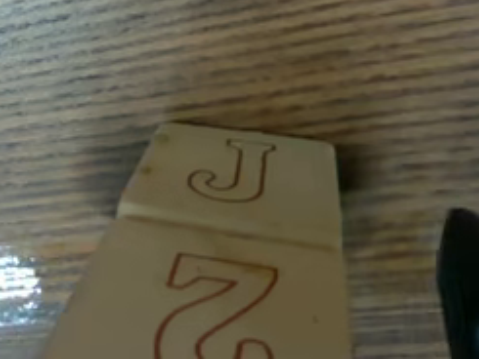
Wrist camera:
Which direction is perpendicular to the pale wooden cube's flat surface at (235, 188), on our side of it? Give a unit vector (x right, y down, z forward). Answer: [0.09, -0.83, -0.55]
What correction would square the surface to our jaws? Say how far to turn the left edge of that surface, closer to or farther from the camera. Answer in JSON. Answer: {"turn": "farther", "degrees": 4}
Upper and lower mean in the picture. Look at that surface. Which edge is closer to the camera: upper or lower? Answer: lower
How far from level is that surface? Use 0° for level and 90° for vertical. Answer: 86°
